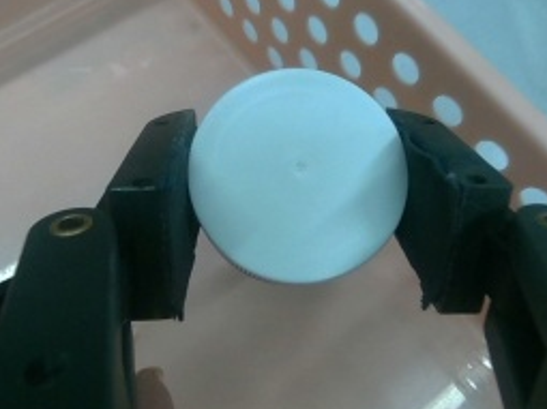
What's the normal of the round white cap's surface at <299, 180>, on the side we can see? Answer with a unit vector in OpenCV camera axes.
(0.05, -0.12, -0.99)
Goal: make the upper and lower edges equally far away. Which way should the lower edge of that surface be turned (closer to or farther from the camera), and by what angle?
turn it 10° farther from the camera
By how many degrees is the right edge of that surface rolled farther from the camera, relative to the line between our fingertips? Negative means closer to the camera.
2
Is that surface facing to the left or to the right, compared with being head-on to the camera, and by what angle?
6° to the right
